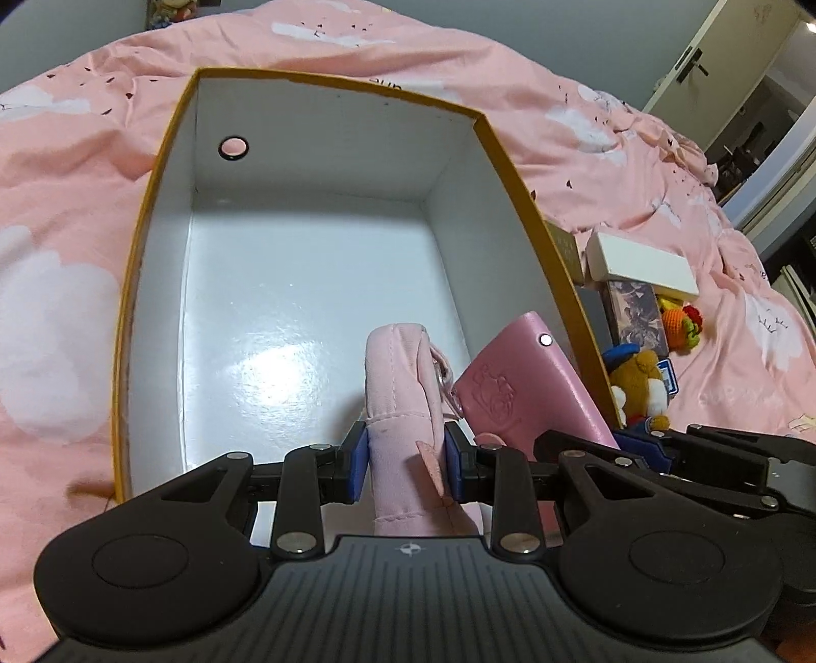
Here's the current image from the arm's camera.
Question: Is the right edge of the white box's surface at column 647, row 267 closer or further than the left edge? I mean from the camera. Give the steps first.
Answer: Normal (right, down, forward): (0.12, -0.42, -0.90)
Result: Further.

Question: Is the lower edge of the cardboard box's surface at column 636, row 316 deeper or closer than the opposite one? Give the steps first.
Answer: Normal (right, down, forward): (-0.09, -0.47, -0.88)
Result: Closer.

